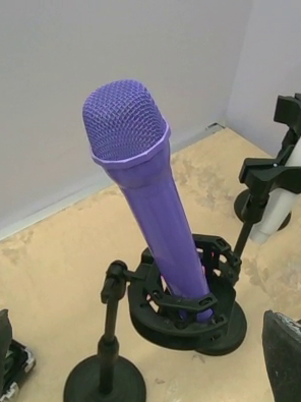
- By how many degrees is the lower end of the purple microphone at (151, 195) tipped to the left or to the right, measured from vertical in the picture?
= To the right by 22 degrees.
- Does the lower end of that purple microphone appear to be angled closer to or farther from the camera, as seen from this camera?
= Farther from the camera.
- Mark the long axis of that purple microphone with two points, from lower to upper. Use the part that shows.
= (193, 300) and (107, 83)
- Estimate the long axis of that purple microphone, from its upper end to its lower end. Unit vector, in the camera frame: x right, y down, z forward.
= [0.29, 0.70, 0.65]
